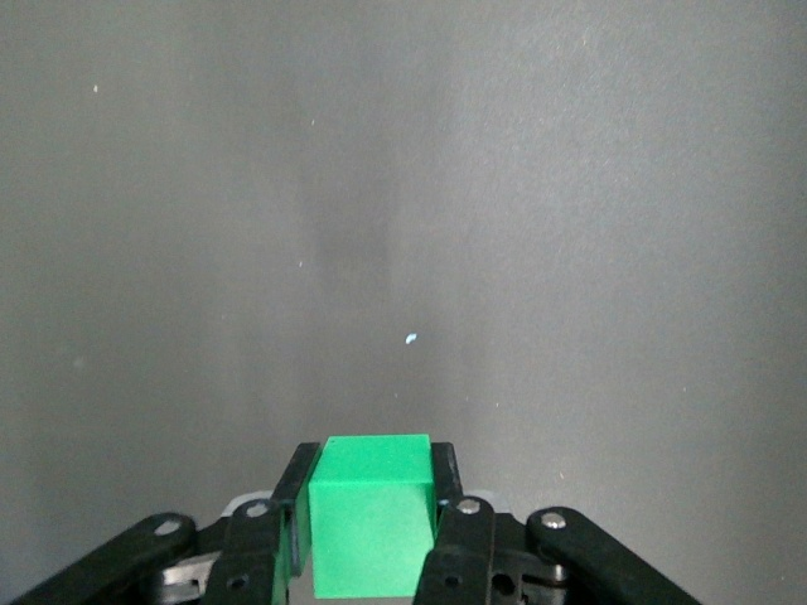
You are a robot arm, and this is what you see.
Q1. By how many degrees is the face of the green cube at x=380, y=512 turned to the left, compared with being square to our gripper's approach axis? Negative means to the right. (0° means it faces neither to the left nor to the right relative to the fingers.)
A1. 4

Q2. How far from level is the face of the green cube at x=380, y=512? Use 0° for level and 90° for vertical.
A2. 3 deg

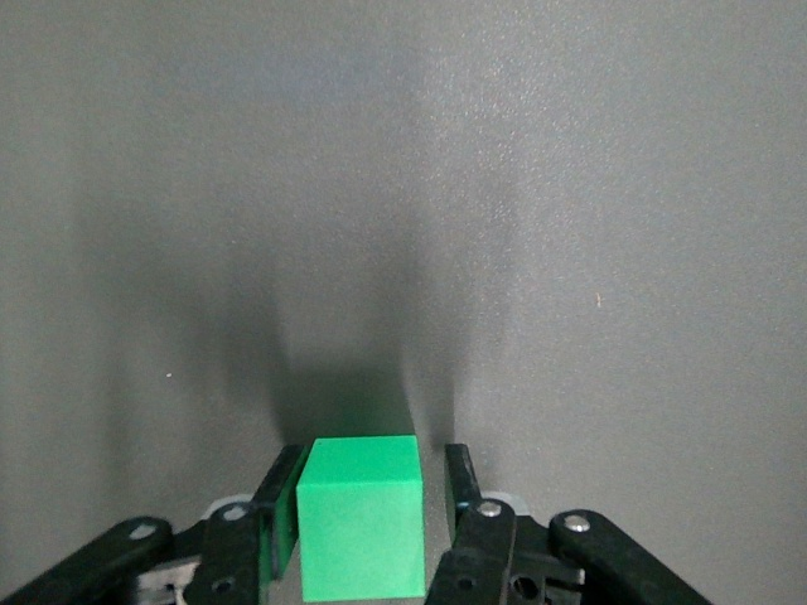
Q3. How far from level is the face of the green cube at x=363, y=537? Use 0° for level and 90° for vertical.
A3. 4 deg

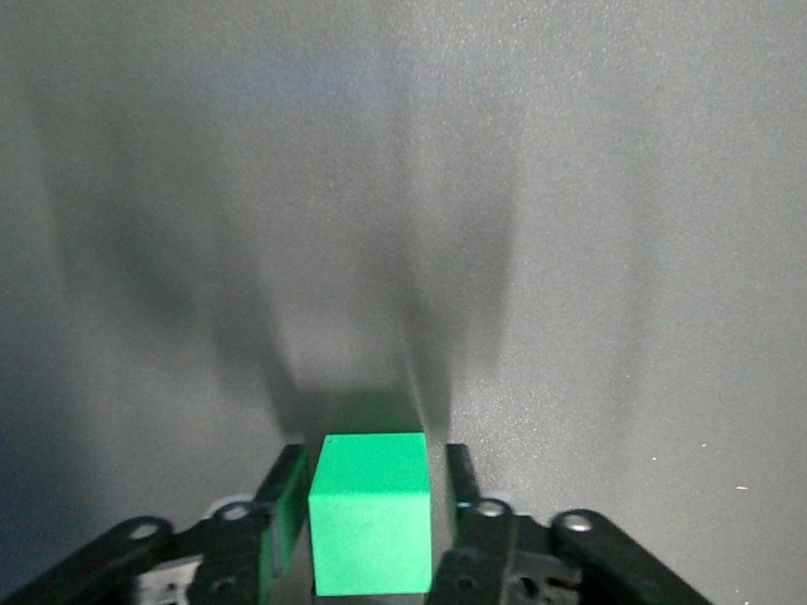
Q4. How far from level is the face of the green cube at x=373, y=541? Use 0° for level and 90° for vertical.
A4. 6 deg

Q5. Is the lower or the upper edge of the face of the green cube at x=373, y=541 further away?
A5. lower

